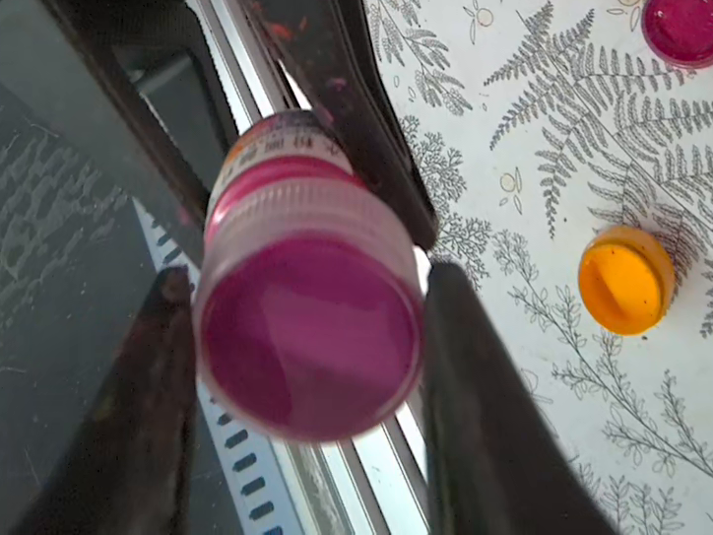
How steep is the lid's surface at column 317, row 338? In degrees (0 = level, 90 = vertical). 31 degrees
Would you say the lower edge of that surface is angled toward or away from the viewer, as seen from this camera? away
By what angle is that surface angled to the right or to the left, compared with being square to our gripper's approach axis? 4 degrees left
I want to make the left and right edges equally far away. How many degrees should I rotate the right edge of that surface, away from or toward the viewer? turn it 4 degrees away from the viewer
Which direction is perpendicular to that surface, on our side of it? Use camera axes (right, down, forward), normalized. x=-0.01, y=0.50, z=-0.87
